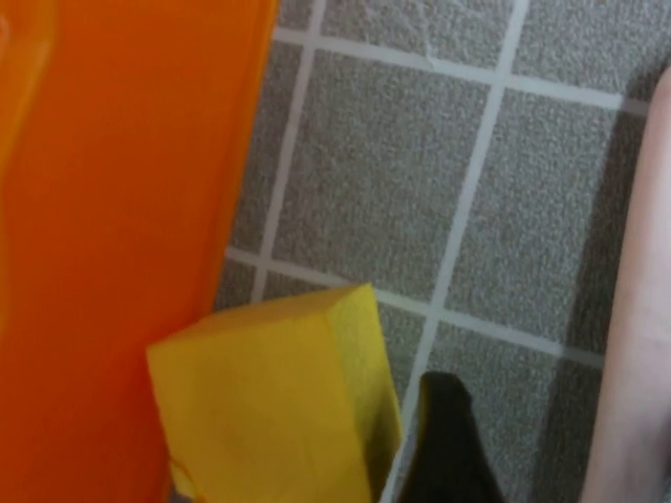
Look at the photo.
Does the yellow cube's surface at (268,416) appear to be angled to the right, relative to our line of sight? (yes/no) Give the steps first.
Normal (right, down, forward): x=-0.21, y=0.09, z=-0.97
Result: no
